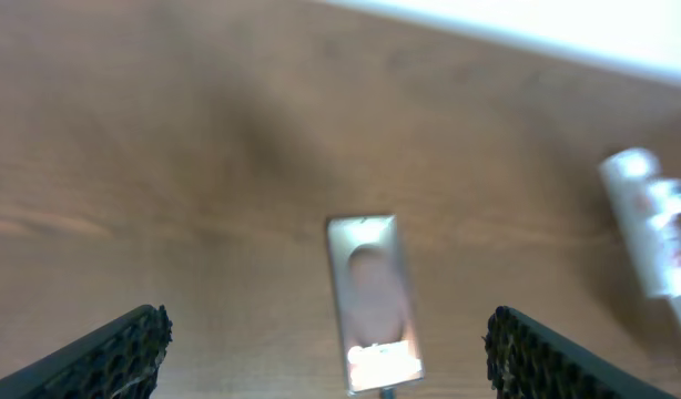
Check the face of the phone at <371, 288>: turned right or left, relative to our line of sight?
Right
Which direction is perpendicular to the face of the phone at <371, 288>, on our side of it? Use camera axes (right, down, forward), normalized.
(0.32, -0.32, -0.89)
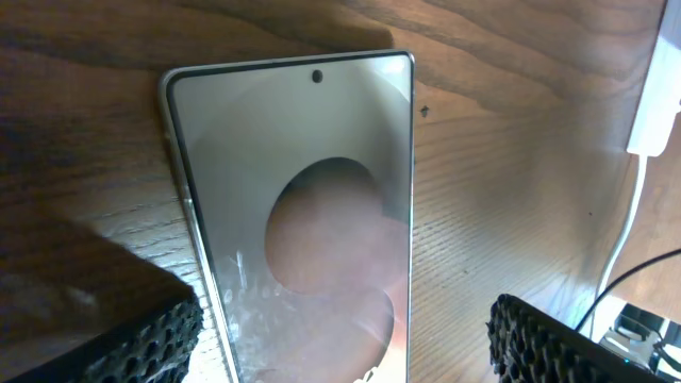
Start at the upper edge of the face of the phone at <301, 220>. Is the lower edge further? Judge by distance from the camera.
Yes
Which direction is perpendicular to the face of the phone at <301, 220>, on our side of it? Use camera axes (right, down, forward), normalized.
(0.61, 0.26, -0.75)
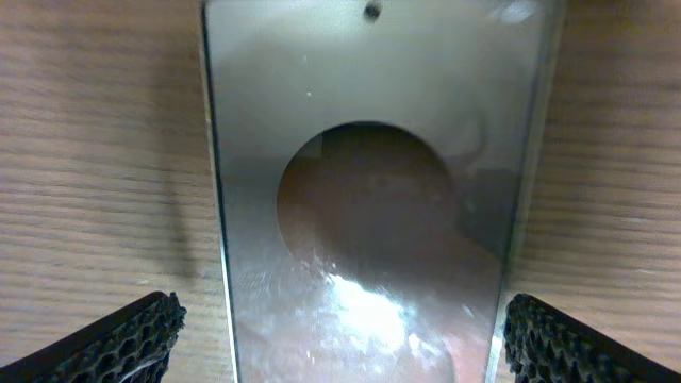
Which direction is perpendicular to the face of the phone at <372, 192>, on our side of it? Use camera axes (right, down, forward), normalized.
(-0.03, 0.30, -0.95)
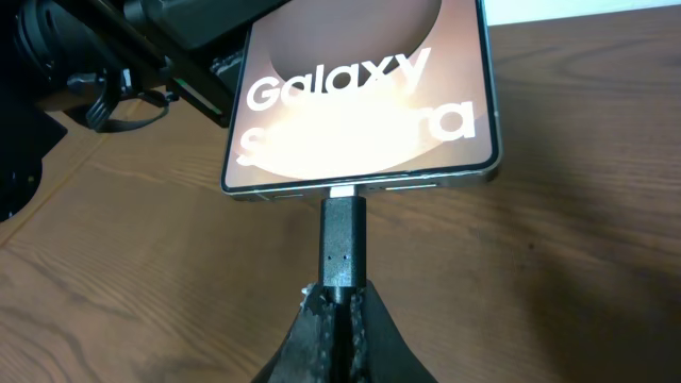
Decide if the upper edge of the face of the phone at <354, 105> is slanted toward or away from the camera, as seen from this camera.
Away from the camera
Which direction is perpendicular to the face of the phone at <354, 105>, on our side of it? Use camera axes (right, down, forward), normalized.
(-0.35, -0.33, -0.88)
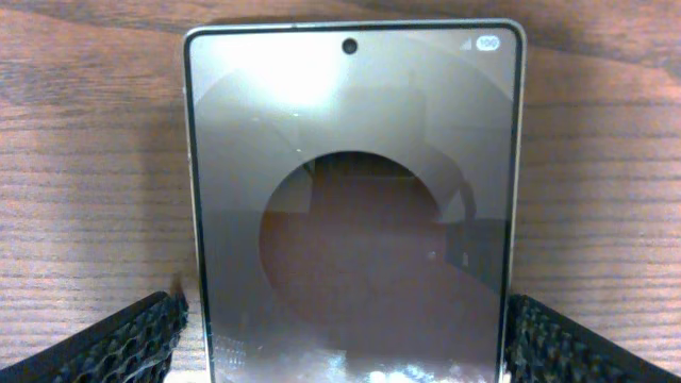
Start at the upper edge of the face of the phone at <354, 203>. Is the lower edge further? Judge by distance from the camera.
Yes
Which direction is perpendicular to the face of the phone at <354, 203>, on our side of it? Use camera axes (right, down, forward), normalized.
(-0.02, 0.18, -0.98)
